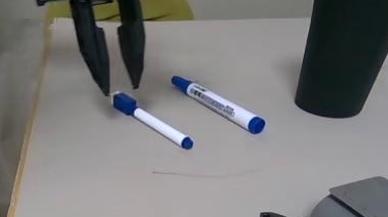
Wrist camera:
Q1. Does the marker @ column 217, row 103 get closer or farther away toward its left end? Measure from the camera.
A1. Farther away

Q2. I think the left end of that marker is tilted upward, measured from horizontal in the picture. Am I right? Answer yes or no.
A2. Yes

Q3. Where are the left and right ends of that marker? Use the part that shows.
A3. column 172, row 78 and column 264, row 129

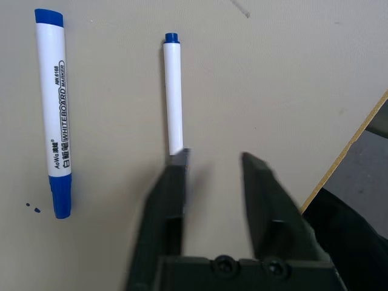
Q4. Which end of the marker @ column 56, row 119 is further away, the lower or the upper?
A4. The lower end

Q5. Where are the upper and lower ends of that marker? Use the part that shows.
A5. column 49, row 10 and column 62, row 218

